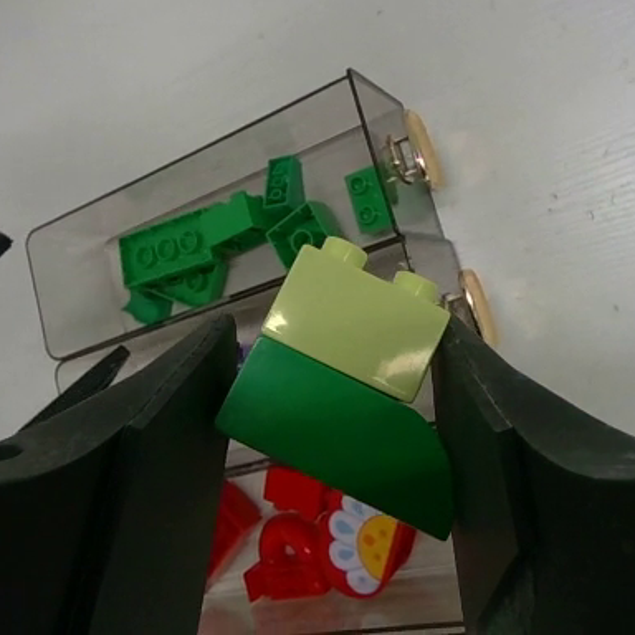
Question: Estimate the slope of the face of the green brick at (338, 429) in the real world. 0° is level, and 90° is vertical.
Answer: 29°

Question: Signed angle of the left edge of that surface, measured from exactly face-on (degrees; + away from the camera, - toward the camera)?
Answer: 1

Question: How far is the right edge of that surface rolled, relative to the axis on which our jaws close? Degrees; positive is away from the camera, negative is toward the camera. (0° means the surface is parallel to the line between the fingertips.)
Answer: 2

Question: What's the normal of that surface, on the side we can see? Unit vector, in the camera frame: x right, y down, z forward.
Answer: x=-0.04, y=-0.19, z=-0.98

